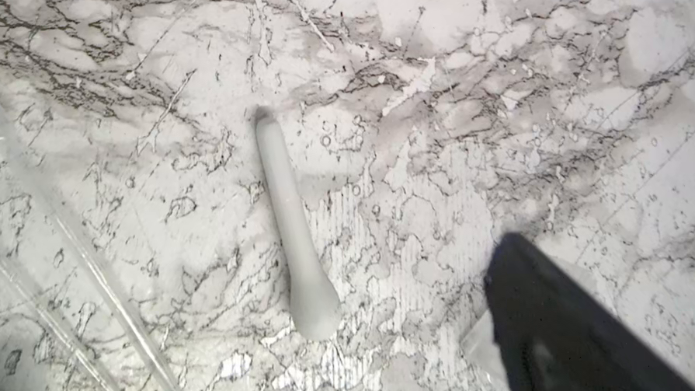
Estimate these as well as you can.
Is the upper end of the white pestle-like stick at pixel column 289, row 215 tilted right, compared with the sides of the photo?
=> No.
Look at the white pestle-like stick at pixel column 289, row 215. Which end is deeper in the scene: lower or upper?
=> The lower end.
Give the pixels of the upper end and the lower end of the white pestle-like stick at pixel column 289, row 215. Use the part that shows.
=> column 261, row 109 and column 323, row 339
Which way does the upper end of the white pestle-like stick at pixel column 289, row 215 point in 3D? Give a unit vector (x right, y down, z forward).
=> [-0.27, -0.94, -0.23]
